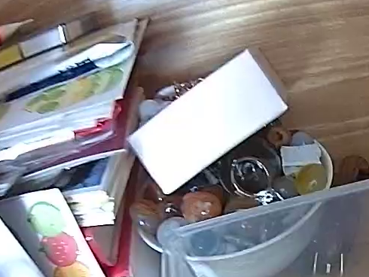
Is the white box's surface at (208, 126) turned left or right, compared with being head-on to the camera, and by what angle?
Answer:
7° left
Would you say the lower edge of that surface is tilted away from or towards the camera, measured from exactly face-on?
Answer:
Away from the camera
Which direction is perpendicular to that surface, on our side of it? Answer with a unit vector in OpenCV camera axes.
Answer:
[-0.16, 0.29, -0.95]
